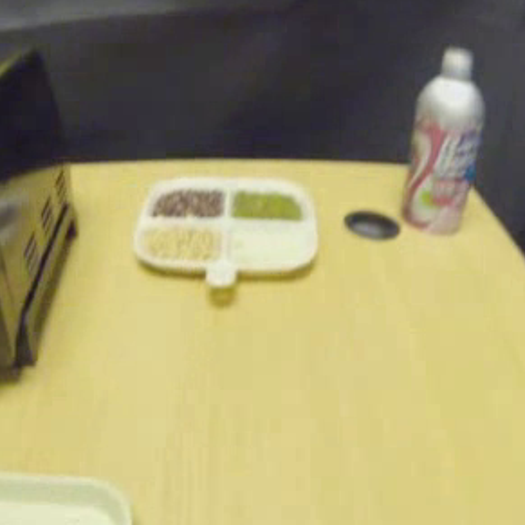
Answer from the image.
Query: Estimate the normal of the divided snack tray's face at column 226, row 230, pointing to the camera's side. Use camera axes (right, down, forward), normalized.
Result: x=0.04, y=-0.81, z=-0.59
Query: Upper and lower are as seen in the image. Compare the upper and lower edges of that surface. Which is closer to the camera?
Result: lower
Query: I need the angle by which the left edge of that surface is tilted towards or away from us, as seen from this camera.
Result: 0°
